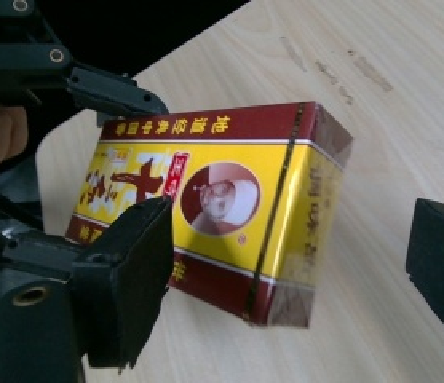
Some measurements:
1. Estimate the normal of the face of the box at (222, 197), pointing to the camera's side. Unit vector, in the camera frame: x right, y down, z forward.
[-0.67, -0.27, -0.69]
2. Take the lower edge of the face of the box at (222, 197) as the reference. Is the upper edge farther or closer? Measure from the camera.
Farther.
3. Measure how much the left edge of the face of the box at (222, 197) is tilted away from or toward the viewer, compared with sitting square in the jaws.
37 deg away from the viewer.
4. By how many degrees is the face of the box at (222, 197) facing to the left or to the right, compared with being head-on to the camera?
43 deg to the left.
